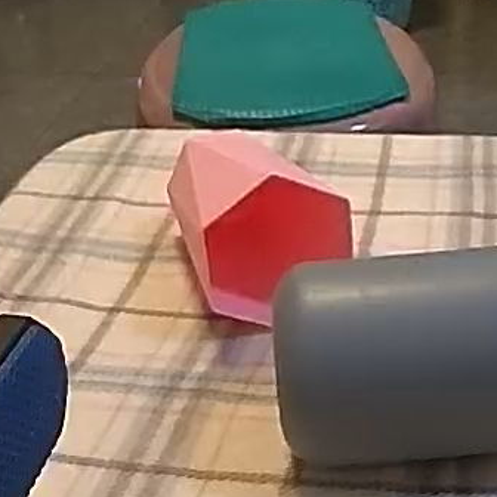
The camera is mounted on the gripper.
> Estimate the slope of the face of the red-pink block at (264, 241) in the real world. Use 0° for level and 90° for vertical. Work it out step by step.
Normal (right, down, forward): (0.26, 0.39, -0.89)
Up: (-0.08, -0.85, -0.53)
Result: 83 deg
